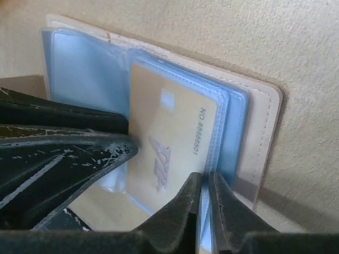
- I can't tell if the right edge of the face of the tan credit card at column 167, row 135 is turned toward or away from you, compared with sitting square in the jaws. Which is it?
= Toward me
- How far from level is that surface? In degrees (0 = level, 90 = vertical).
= 2 degrees
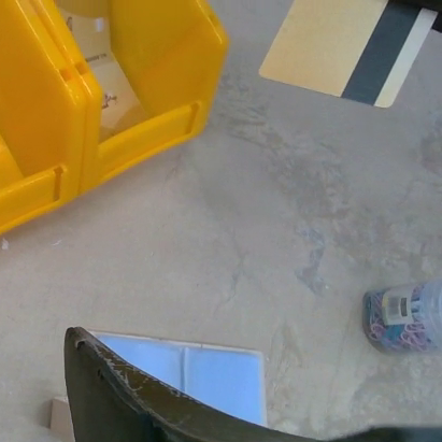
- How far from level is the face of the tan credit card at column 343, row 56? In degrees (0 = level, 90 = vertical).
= 40 degrees
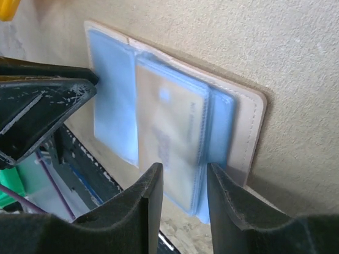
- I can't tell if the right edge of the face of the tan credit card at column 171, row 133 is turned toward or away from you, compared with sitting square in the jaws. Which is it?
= Toward me
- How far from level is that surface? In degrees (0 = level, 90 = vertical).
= 1 degree
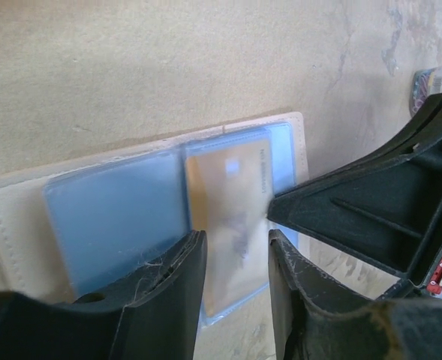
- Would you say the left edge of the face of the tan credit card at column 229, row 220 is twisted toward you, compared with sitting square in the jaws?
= Yes
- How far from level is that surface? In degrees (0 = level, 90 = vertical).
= 6 degrees
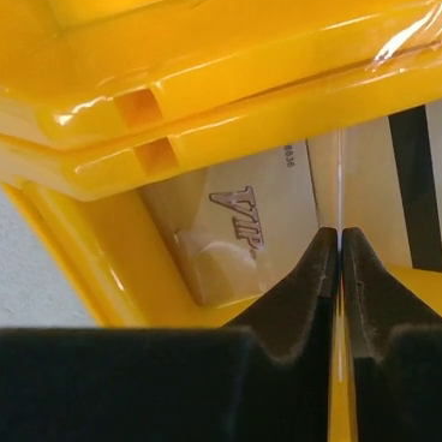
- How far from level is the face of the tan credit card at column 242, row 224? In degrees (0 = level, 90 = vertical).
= 5 degrees
